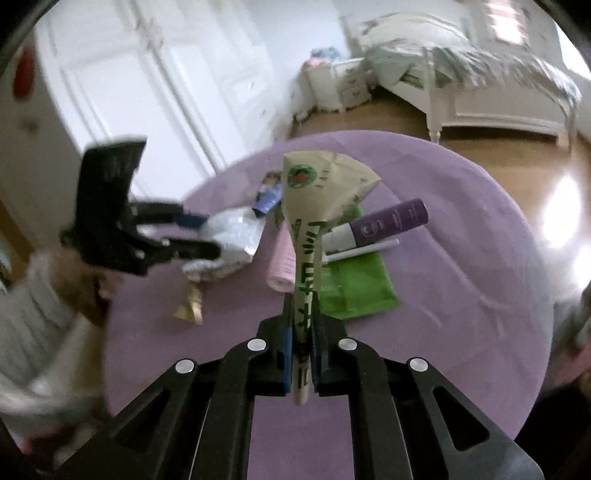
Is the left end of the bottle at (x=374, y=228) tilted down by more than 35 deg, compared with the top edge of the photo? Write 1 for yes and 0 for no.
0

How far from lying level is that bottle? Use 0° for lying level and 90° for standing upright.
7 deg

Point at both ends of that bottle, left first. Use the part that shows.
(x=322, y=246) and (x=426, y=209)

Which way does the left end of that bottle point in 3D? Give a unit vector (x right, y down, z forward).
(-0.90, 0.34, 0.28)

